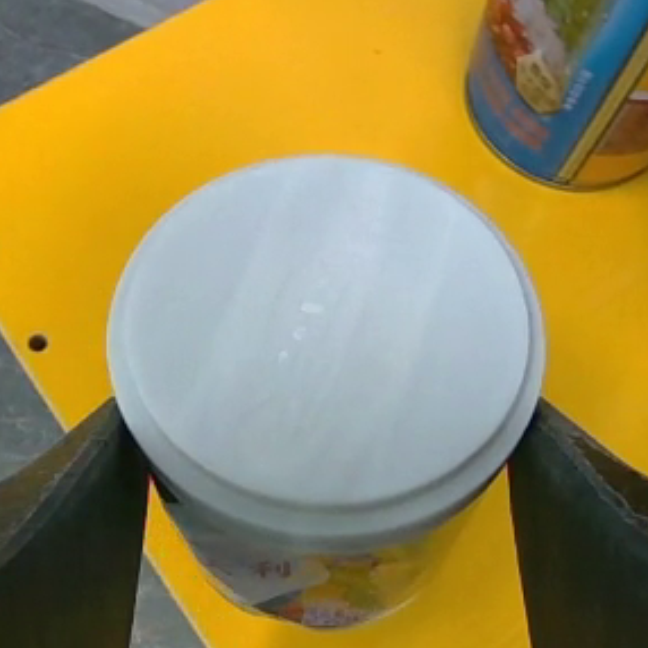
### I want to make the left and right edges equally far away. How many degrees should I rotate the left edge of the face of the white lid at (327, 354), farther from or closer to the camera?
0 deg

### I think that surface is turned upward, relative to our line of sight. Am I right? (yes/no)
yes

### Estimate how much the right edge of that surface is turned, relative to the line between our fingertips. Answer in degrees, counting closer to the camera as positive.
-1

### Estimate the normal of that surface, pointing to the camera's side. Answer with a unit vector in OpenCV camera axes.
(0.00, -0.31, -0.95)

